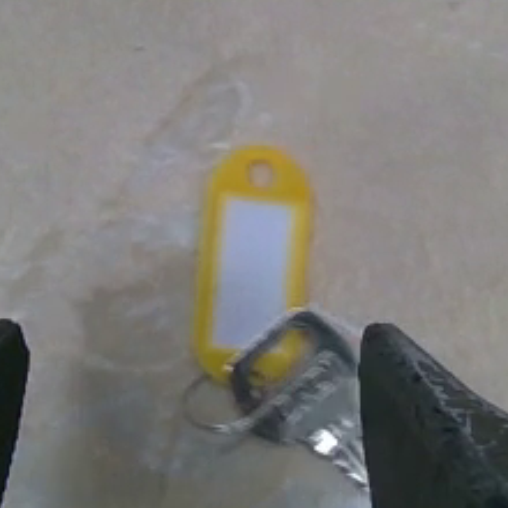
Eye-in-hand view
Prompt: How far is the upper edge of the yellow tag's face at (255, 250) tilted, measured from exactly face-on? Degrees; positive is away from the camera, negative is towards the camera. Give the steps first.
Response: Normal (right, down, forward): (0.13, -0.12, -0.98)
Result: 7

